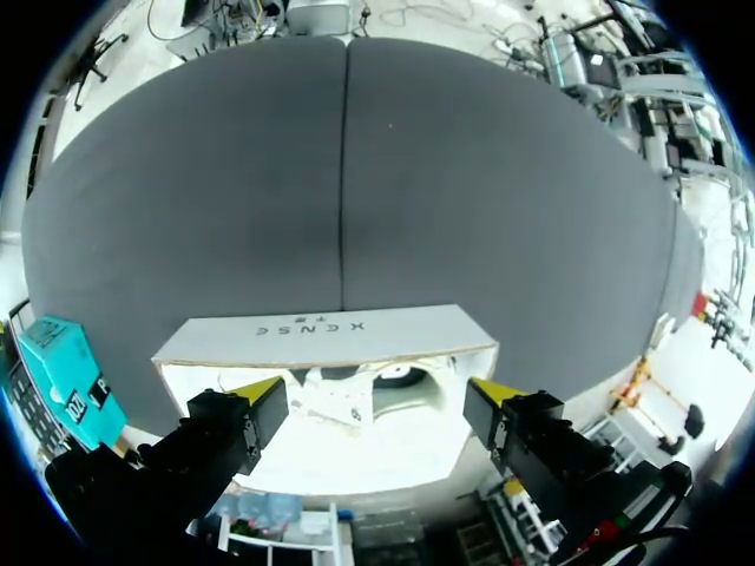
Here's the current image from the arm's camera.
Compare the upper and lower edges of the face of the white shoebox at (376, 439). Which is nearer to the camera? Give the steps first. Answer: Normal (right, down, forward): (0.14, 0.31, -0.94)
Result: Upper.
